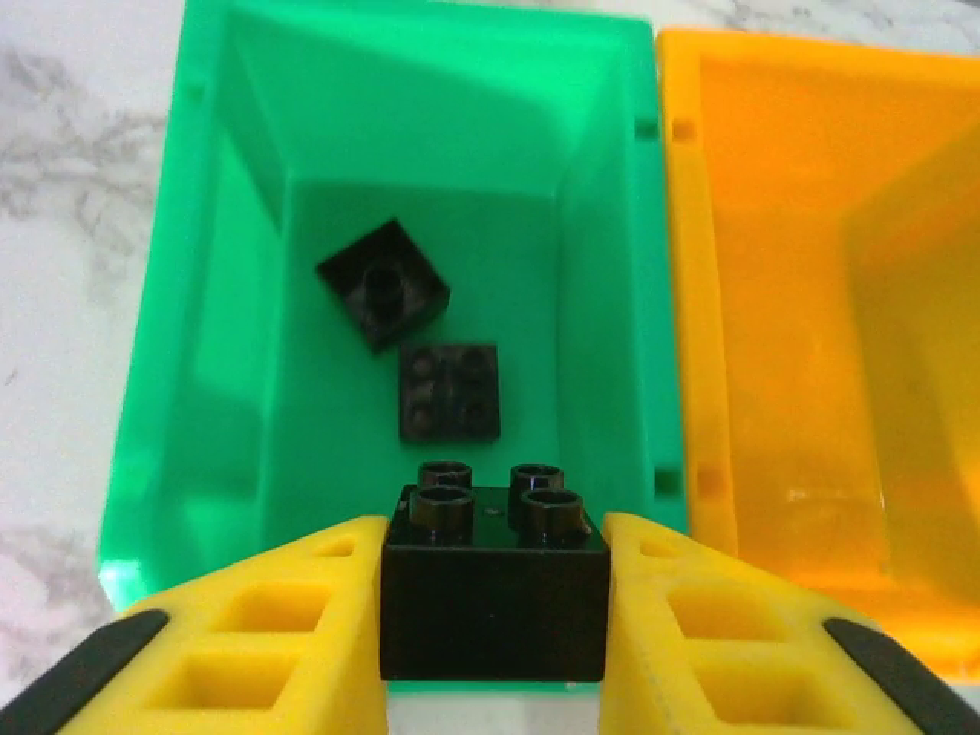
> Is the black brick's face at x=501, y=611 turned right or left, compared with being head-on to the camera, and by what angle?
right by 2°
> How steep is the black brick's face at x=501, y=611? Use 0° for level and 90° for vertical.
20°
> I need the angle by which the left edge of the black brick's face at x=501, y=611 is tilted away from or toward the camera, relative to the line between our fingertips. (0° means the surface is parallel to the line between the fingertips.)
toward the camera by 1°
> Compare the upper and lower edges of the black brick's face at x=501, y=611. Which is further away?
the lower edge
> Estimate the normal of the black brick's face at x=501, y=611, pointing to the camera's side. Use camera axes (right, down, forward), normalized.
[0.01, 0.10, -0.99]
